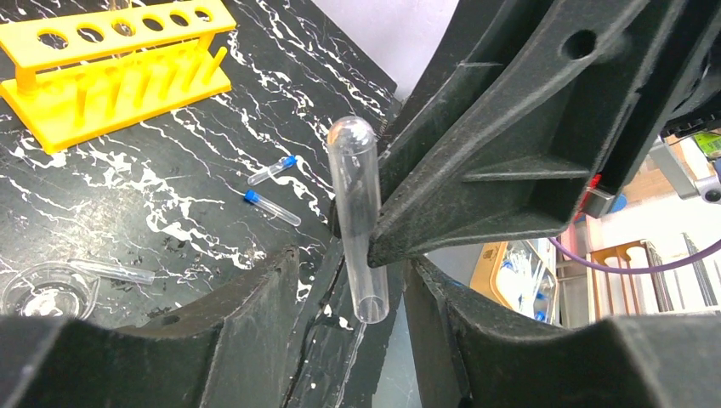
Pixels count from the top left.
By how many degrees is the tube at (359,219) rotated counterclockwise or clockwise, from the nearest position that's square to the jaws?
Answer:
6° CCW.
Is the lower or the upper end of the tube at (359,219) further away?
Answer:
Lower.
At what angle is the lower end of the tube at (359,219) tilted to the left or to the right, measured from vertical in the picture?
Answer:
6° right.
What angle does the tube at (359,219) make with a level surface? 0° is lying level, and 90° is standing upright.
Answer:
39°.
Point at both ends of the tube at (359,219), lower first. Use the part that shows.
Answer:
(370,324) and (347,116)
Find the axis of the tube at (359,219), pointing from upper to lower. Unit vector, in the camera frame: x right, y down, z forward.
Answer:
x=0.08, y=0.80, z=0.59
